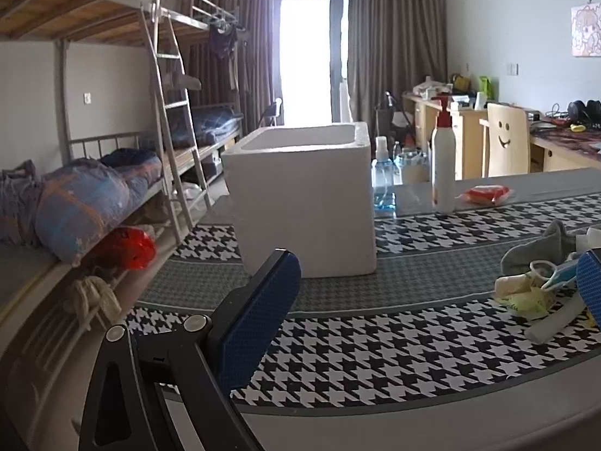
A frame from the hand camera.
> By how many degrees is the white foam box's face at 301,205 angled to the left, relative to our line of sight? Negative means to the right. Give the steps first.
Normal (right, down, forward): [-0.14, 0.44, -0.88]
Result: 9
